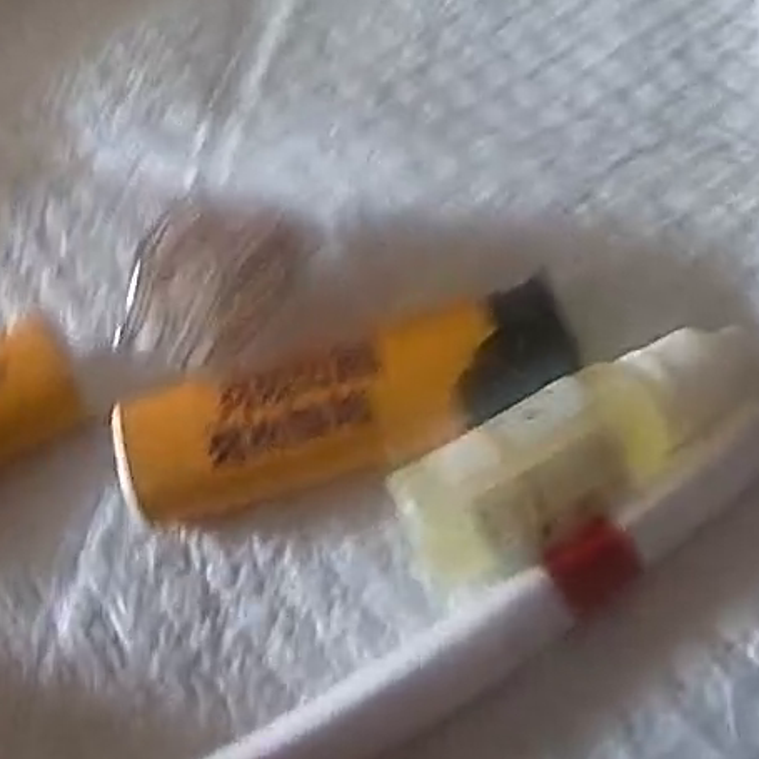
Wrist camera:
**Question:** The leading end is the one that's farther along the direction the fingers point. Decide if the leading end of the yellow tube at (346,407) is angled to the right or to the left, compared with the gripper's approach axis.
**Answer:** Right

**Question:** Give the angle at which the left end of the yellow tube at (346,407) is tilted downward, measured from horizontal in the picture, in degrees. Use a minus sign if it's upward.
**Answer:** 20

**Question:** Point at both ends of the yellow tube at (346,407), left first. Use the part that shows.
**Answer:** (121,483) and (566,318)

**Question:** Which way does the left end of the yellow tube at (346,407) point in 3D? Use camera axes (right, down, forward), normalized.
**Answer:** (-0.93, 0.37, -0.02)

